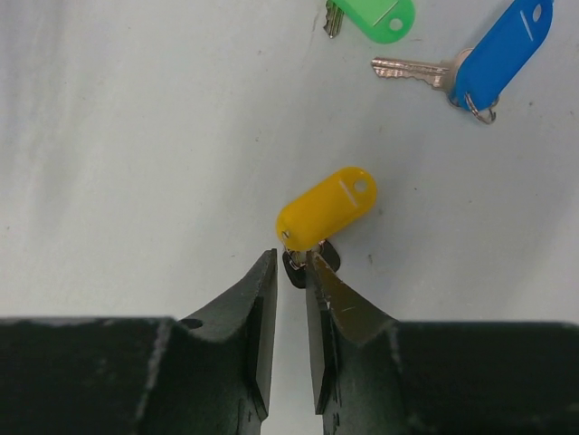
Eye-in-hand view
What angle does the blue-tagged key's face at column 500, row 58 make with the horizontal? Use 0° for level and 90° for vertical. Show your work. Normal (right, down, forward): (0.26, 0.30, -0.92)
Up: (-0.27, 0.01, -0.96)
Result: 35°.
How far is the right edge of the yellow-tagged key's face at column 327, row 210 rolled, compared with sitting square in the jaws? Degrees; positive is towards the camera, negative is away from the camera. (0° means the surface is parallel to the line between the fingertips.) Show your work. Normal (right, down, forward): (-0.25, -0.06, -0.97)
Line between the fingertips: (1.00, -0.01, -0.02)
Result: 13
